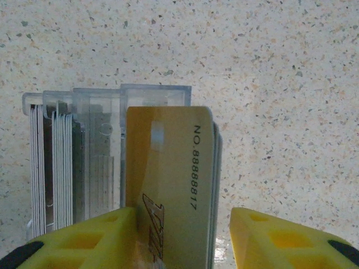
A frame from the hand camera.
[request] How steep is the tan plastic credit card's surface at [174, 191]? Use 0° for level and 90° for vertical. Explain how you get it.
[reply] Normal (right, down, forward): (-0.71, 0.03, -0.71)
Up: (0.04, 0.10, -0.99)
Result: 48 degrees.
